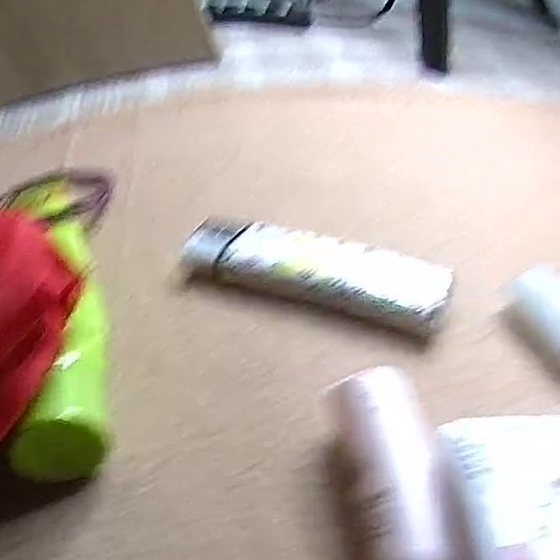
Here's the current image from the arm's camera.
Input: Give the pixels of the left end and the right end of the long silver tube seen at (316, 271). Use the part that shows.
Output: (181, 245) and (448, 310)
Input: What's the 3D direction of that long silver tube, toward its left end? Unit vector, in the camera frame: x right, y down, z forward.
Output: (-0.93, -0.16, 0.34)
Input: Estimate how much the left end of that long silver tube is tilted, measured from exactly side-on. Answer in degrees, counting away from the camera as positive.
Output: 17
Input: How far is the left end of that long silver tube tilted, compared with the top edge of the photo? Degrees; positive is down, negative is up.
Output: -14
